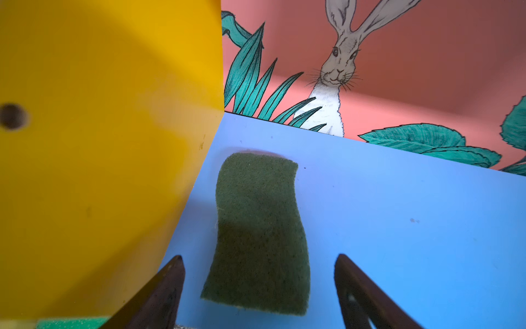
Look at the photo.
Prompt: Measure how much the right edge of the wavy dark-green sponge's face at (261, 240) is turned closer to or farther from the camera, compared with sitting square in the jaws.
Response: farther from the camera by 6°

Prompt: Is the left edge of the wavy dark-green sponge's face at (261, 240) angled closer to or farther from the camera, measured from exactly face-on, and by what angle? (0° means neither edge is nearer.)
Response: closer to the camera by 8°

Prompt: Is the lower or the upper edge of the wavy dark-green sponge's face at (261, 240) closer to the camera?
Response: the lower edge

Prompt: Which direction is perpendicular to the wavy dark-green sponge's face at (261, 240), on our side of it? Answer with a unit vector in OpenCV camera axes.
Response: (0.13, -0.55, -0.82)

